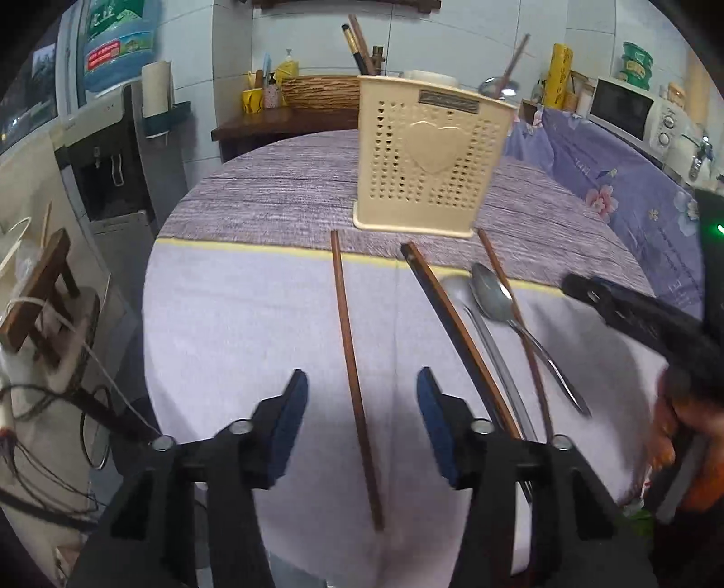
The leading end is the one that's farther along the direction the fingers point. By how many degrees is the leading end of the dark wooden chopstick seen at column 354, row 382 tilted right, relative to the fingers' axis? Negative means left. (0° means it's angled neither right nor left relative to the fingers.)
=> -10
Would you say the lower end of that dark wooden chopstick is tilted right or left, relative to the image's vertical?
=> Right
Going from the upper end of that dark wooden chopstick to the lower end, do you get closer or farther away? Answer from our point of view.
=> Closer
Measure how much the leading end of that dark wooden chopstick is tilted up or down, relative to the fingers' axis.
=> Up by 33 degrees
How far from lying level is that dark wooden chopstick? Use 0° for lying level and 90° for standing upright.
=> 0 degrees
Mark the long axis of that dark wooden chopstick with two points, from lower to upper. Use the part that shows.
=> column 380, row 531 and column 332, row 230
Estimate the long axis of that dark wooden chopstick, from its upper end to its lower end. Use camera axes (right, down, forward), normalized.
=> (0.15, 0.72, -0.68)
